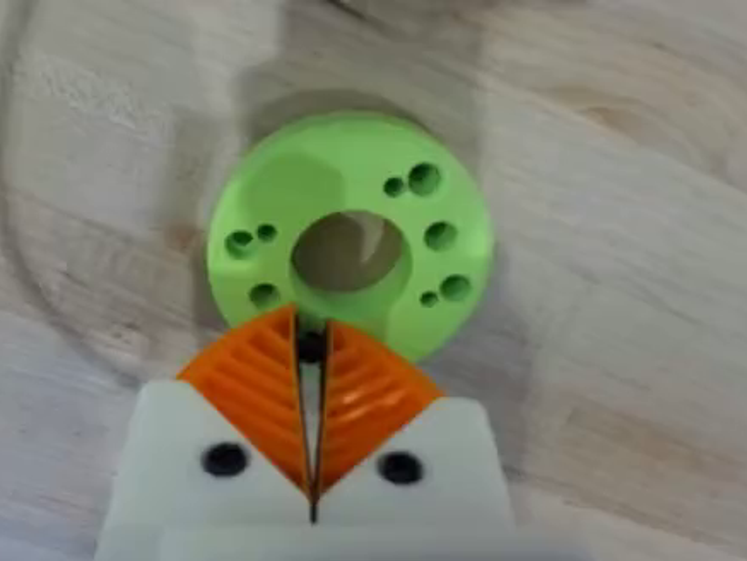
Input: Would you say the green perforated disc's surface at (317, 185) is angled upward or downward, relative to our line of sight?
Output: down
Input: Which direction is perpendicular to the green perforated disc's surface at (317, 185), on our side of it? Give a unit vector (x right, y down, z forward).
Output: (0.13, 0.43, -0.89)
